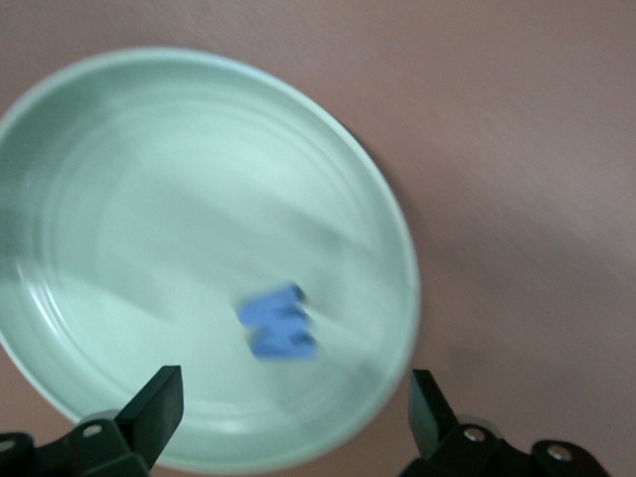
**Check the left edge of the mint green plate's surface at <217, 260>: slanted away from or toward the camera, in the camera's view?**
Away.

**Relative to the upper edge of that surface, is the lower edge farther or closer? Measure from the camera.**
Farther.

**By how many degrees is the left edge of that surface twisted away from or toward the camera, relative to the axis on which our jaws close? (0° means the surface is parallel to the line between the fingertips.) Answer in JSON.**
{"direction": "away", "degrees": 5}

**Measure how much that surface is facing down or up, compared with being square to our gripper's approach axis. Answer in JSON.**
{"direction": "down", "degrees": 13}

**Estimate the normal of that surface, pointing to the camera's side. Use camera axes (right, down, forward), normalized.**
x=-0.09, y=0.31, z=-0.95

